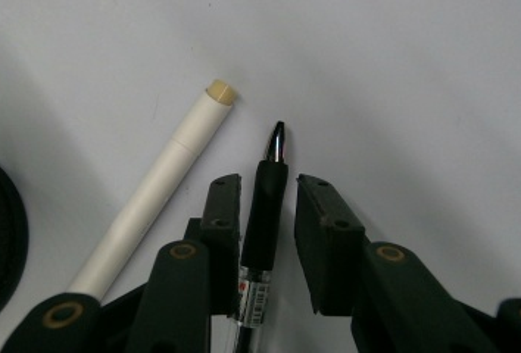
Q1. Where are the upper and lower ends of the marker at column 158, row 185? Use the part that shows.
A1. column 228, row 85 and column 80, row 298

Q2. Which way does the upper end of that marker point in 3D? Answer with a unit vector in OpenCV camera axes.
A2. x=0.55, y=-0.83, z=0.11

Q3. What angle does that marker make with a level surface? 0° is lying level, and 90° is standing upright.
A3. 0 degrees.

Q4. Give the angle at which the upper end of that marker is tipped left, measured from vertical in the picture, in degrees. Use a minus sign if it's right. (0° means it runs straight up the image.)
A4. -35

